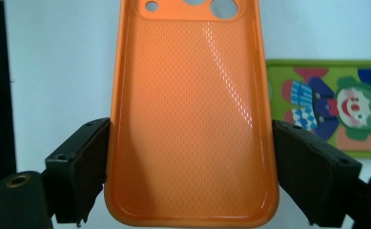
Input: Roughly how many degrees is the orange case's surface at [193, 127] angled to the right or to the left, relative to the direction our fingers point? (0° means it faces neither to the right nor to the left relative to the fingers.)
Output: 1° left.
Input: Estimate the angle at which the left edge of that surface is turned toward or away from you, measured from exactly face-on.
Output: 7° toward.
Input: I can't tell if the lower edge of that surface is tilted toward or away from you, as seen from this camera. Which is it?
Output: Toward.
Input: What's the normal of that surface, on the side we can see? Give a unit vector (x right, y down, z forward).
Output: [0.08, -0.26, -0.96]
